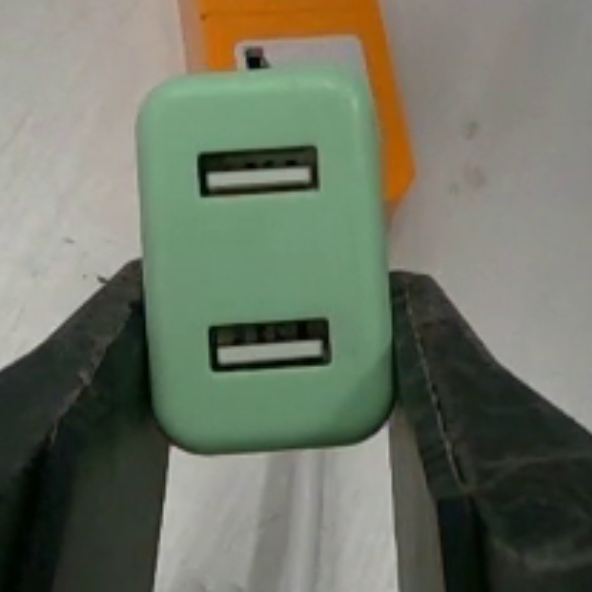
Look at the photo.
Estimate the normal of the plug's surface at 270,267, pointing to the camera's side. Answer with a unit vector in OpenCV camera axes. (0.02, 0.02, -1.00)
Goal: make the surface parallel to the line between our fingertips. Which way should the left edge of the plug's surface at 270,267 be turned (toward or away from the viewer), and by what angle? turn it 3 degrees away from the viewer
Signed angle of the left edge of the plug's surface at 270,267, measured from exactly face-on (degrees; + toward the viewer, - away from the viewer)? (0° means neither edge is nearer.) 0
